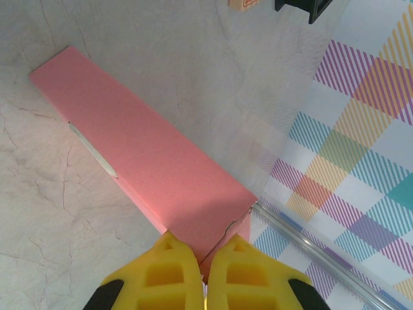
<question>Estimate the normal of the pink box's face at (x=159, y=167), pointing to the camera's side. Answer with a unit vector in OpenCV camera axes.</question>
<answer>[-0.02, -0.50, -0.87]</answer>
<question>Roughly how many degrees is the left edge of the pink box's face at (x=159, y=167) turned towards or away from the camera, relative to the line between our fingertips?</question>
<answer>away by 2°</answer>
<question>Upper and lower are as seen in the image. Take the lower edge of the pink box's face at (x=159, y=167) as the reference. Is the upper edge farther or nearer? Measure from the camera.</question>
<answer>farther</answer>
